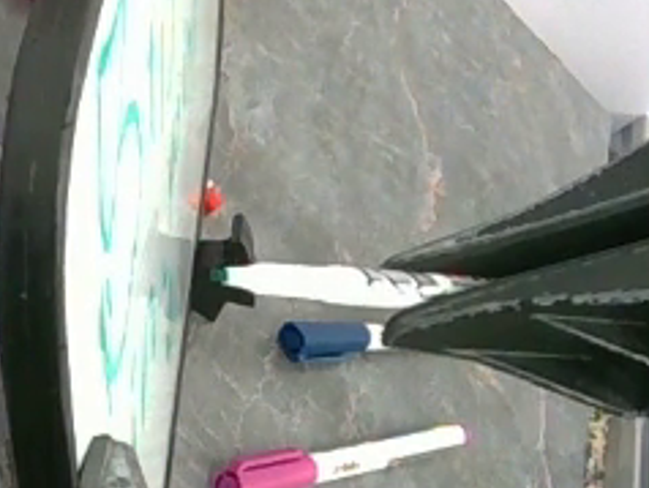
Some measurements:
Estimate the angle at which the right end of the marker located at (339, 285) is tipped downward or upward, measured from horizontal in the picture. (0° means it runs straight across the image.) down by 4°
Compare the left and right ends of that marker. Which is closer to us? left
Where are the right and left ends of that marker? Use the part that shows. (466, 294) and (216, 276)
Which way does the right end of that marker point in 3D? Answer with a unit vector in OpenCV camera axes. x=0.91, y=0.08, z=0.41
